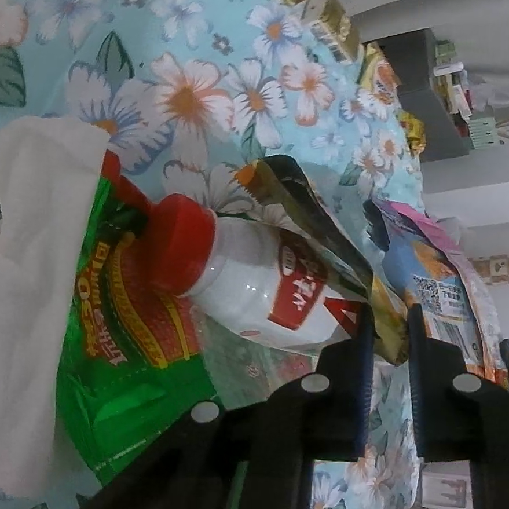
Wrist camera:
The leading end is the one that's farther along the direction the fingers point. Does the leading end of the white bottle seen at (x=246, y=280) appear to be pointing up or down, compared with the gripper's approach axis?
Down
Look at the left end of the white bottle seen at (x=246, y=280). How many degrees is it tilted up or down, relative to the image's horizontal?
Up by 30 degrees
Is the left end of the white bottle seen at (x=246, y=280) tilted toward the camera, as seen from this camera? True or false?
True
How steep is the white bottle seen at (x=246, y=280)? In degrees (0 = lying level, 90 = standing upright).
11 degrees
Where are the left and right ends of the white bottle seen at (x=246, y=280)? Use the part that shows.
(x=147, y=217) and (x=351, y=337)
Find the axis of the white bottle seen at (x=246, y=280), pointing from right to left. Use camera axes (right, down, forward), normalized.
[-0.76, -0.48, -0.43]
